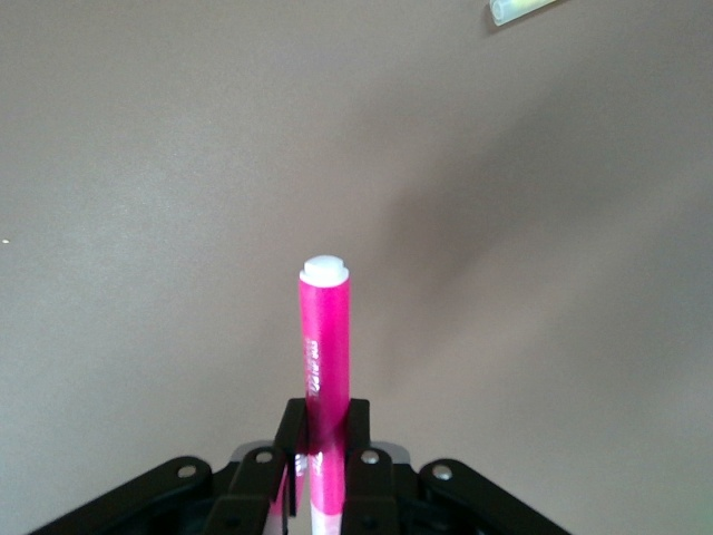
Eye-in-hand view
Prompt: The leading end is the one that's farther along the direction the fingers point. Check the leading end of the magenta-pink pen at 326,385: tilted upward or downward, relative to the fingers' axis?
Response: Downward

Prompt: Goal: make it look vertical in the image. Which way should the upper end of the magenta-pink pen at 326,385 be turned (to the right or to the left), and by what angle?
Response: Turn it 1 degree to the right

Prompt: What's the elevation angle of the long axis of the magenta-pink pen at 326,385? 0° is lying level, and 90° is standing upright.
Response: 6 degrees

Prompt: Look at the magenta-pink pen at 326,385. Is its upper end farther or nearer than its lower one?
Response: Nearer

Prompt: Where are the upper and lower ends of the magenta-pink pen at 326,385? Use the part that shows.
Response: 324,255 and 329,534

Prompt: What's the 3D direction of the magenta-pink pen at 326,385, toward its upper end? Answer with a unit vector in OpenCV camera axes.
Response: (0.01, -0.93, -0.37)

